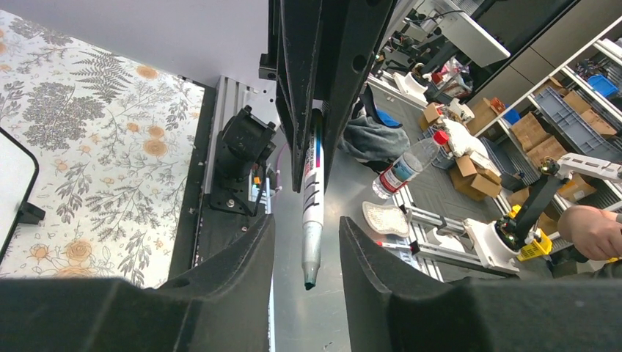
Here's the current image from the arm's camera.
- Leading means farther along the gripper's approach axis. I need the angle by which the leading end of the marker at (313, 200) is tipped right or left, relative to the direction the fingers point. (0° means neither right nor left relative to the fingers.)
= 2 deg right
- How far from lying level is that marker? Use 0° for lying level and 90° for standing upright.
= 1 deg
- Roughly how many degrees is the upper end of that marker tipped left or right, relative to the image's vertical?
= 2 deg right
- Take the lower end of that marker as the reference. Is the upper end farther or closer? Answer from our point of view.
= farther
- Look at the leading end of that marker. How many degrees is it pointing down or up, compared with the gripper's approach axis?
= 4 deg down
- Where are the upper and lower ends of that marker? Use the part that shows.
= (316, 113) and (310, 290)
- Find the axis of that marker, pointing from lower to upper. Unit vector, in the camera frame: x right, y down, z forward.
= [0.03, -0.71, 0.70]
